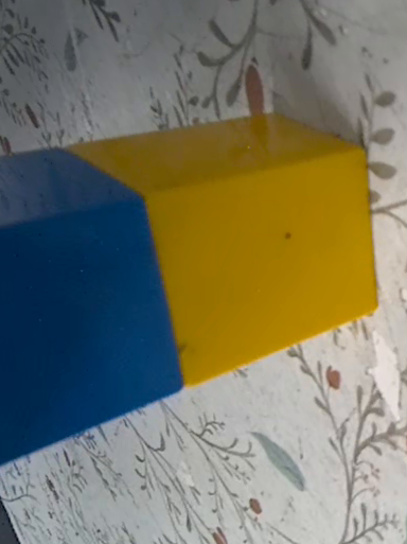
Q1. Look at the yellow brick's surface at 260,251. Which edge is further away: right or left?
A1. Right.

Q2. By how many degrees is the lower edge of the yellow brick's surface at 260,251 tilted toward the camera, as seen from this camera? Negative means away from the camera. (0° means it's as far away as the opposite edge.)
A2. -18

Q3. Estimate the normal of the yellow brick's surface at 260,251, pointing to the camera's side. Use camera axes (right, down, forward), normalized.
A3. x=0.39, y=0.30, z=-0.87

